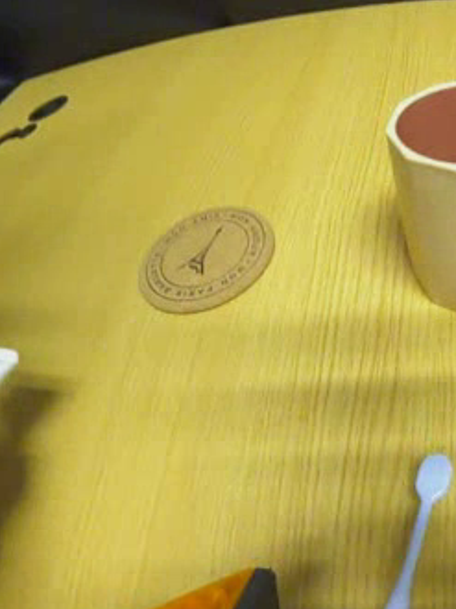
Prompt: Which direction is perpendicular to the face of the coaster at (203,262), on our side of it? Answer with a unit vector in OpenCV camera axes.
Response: (-0.38, -0.60, -0.71)

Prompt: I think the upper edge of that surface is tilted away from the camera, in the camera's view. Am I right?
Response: Yes

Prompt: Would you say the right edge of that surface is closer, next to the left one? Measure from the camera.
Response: Yes

